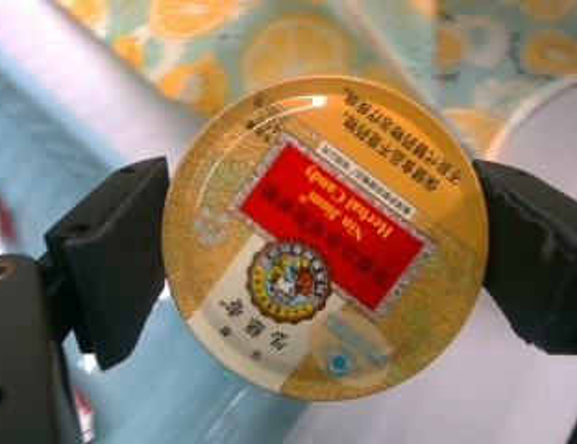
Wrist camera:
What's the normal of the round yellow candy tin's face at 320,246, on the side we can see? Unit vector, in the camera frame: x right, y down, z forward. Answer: x=-0.03, y=0.03, z=-1.00
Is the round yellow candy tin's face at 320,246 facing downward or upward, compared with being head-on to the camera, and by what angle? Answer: 5° down.
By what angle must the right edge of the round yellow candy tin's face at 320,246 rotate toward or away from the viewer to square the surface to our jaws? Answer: Turn it 1° away from the viewer.
